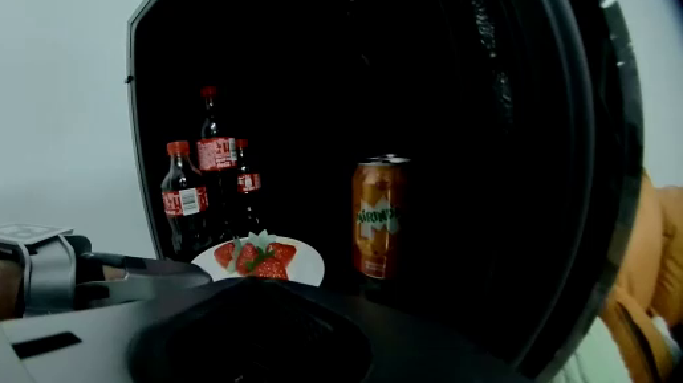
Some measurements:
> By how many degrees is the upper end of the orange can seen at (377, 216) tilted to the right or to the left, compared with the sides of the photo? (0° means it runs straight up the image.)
5° to the right
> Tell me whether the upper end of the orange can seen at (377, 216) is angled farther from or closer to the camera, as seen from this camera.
closer to the camera
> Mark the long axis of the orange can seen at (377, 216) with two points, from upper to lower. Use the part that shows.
(380, 155) and (368, 278)
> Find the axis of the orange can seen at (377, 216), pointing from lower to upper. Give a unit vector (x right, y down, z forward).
[0.02, -0.97, -0.23]
